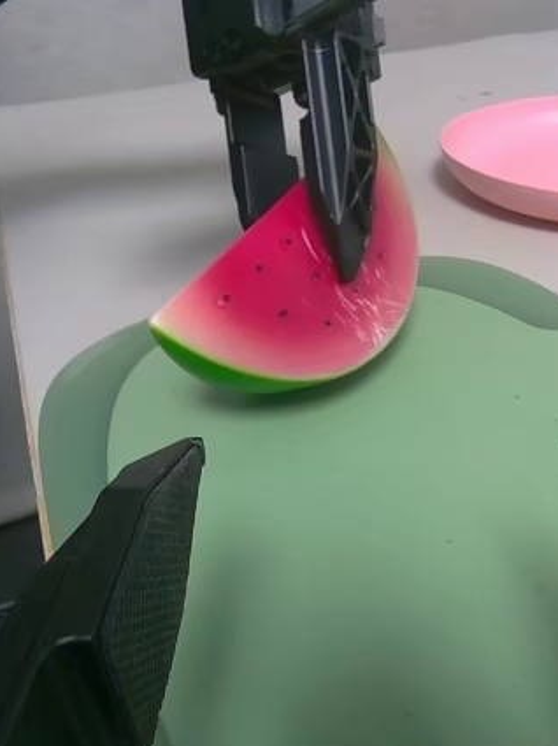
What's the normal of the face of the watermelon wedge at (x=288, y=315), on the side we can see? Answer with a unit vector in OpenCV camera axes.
(0.44, -0.17, -0.88)
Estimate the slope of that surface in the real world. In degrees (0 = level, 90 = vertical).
54 deg
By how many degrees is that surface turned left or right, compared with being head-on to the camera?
28 deg right
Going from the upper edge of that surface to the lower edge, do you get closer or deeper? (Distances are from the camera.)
Closer
